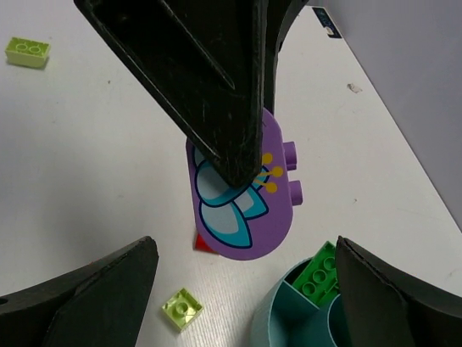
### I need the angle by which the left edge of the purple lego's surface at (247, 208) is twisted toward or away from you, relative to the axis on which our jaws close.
7 degrees away.

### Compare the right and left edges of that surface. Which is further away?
Left.

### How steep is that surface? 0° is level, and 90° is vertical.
39 degrees.

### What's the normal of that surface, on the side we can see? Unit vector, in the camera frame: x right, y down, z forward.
(-0.20, -0.08, -0.98)

